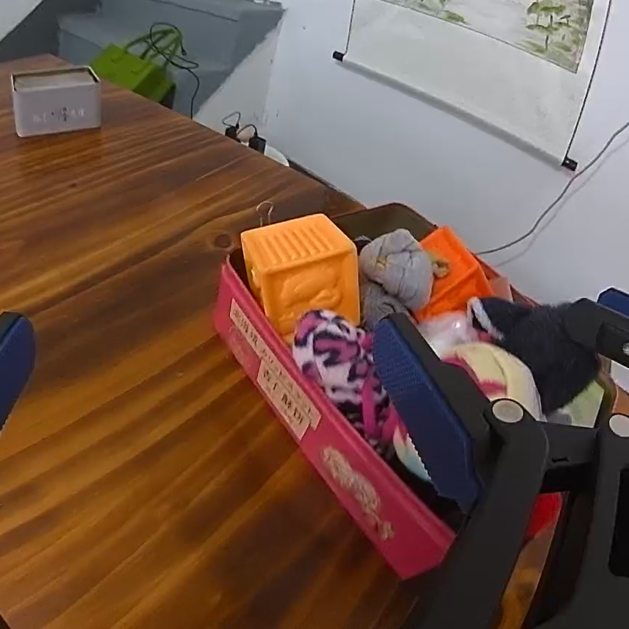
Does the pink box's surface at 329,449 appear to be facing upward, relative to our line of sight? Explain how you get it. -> Normal (right, down, forward): x=-0.78, y=0.34, z=-0.53
Result: No
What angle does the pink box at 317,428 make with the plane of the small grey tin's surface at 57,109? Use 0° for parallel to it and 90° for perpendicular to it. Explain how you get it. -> Ends: lower 432,569; upper 204,277
Axis, upper to lower (right, down, forward): x=0.60, y=0.66, z=-0.46
Other normal: x=0.59, y=0.64, z=-0.50
Result: 87°
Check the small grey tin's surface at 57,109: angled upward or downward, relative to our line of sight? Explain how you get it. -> Normal (right, down, forward): x=0.59, y=0.64, z=-0.50
Result: Downward
